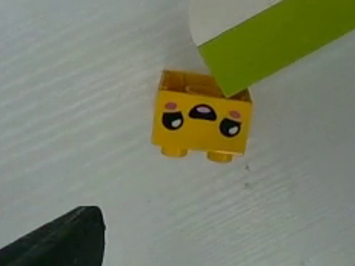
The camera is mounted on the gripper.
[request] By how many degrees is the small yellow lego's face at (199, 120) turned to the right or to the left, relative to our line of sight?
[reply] 0 deg
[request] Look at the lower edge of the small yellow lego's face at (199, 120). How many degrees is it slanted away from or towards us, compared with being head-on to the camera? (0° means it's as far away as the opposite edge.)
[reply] away from us by 17 deg
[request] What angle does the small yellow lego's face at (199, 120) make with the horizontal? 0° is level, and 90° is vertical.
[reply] 1 deg
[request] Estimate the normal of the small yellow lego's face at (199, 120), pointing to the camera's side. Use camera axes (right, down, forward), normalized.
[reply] (-0.04, 0.32, -0.95)
